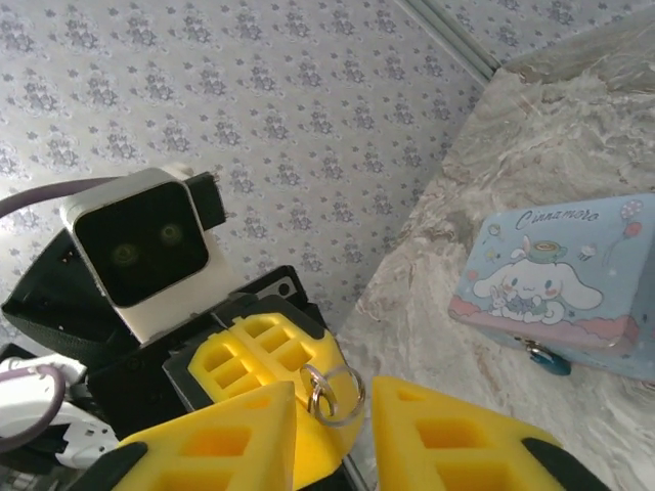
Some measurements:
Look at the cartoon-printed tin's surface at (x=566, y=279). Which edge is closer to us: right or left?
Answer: Right.
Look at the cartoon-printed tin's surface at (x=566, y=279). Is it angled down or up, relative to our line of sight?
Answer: Up.
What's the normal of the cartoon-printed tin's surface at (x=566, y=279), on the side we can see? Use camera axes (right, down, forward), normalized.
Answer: x=-0.80, y=-0.48, z=-0.34
